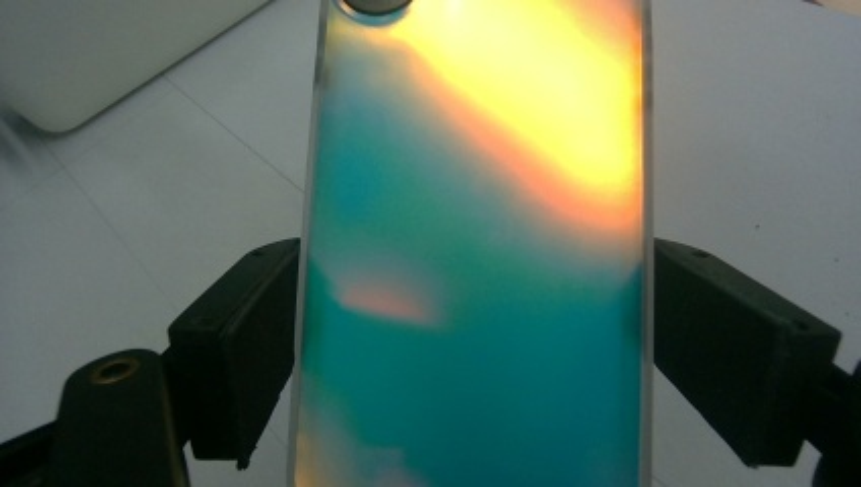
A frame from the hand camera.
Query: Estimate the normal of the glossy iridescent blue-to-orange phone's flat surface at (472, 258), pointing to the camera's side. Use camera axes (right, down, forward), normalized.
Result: x=0.02, y=-0.08, z=-1.00
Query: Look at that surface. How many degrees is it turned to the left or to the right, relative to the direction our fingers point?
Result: 1° to the right
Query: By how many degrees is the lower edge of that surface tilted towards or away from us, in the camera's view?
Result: 3° towards us
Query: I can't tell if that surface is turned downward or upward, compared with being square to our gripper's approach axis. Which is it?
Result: upward
